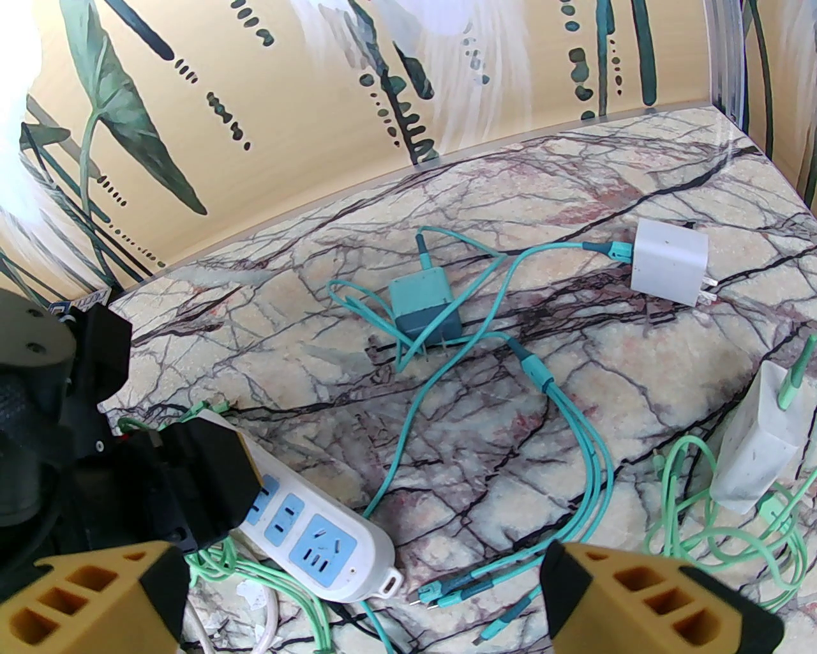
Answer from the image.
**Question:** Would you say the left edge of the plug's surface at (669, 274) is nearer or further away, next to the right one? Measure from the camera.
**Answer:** Further away.

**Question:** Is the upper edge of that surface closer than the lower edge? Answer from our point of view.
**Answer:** Yes.

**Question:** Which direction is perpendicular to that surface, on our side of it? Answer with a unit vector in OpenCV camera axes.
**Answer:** x=-0.46, y=0.80, z=-0.38

